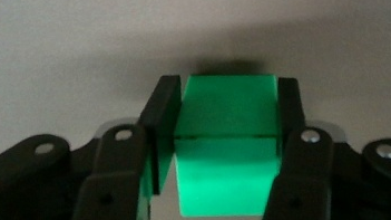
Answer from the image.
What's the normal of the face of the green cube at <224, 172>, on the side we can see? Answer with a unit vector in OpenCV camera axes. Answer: [-0.15, 0.57, -0.81]
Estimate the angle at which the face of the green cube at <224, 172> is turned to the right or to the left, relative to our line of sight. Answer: Left by 7 degrees
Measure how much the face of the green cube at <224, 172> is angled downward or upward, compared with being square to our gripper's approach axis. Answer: Down by 10 degrees
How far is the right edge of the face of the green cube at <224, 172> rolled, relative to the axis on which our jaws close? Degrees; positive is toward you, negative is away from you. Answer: 2
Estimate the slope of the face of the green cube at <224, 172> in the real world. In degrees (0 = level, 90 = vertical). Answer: 3 degrees
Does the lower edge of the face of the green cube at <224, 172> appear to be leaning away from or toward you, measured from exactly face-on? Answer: Away
